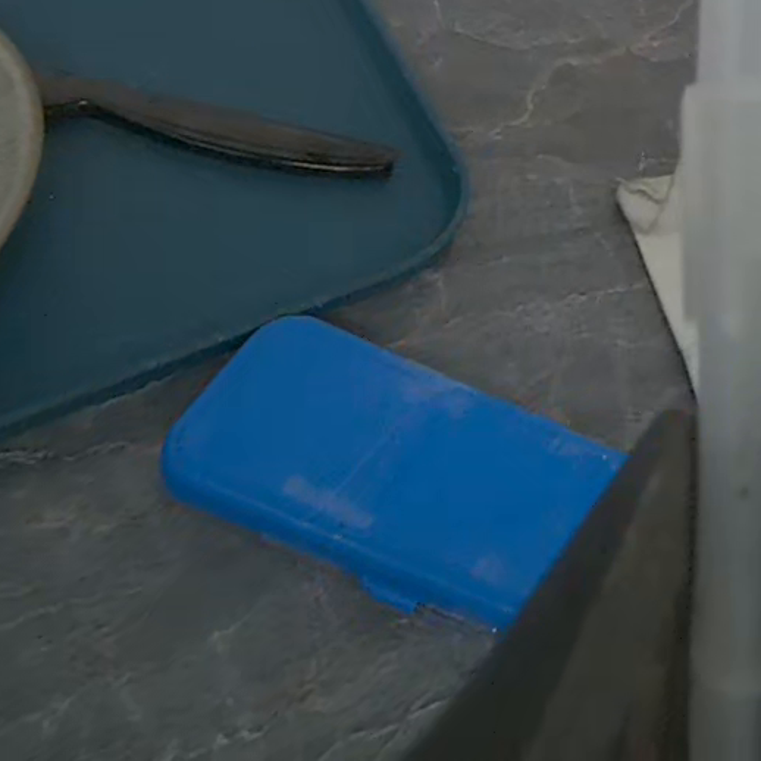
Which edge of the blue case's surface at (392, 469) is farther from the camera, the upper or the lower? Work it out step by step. Normal (right, down, forward): x=0.07, y=-0.53, z=-0.85
Result: upper
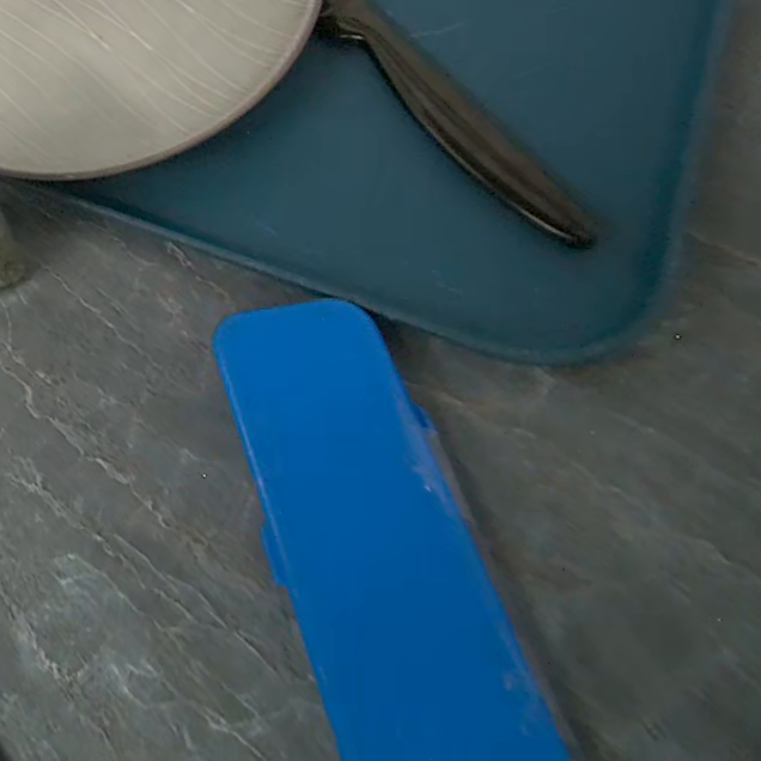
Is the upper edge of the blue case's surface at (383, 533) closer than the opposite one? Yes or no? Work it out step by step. Normal (right, down, forward): x=0.02, y=-0.30, z=-0.95
Result: no
